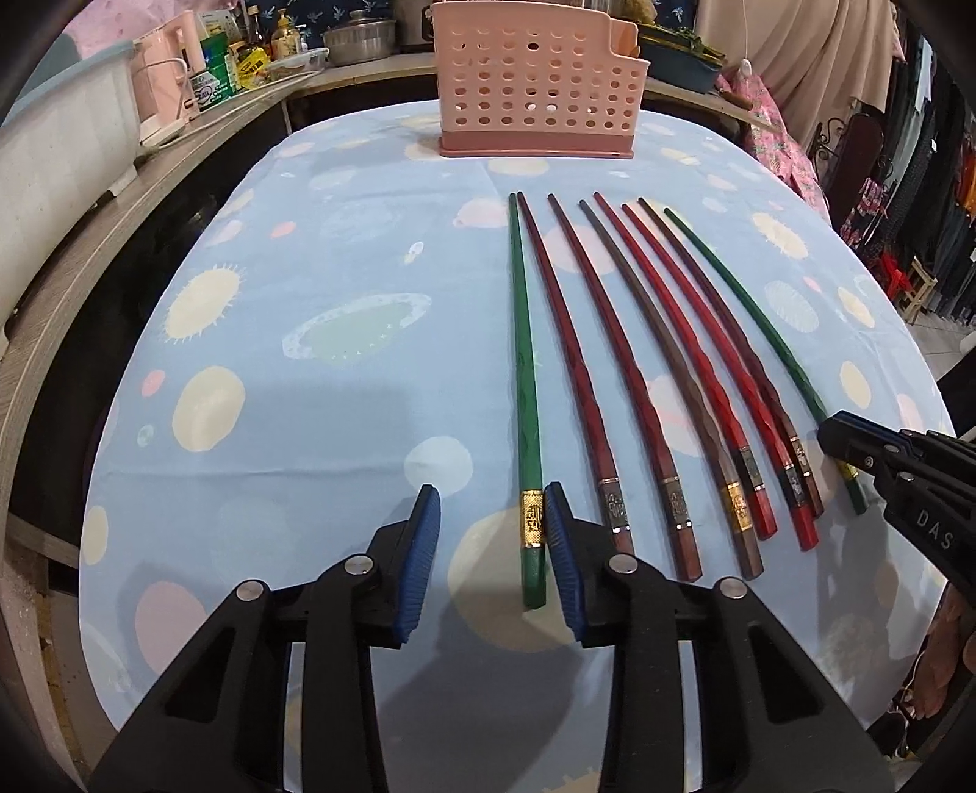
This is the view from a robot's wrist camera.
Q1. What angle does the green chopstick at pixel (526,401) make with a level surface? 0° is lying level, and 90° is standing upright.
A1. 0°

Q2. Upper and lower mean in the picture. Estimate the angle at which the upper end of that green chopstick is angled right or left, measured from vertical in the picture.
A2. 3° left

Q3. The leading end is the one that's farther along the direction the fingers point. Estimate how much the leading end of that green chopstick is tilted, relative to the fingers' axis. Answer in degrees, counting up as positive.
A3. 43

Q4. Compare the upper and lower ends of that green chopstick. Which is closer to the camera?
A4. the lower end

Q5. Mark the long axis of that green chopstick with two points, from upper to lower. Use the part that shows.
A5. (511,193) and (533,609)

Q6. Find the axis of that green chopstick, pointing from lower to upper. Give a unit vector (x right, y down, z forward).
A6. (0.01, -0.85, 0.52)

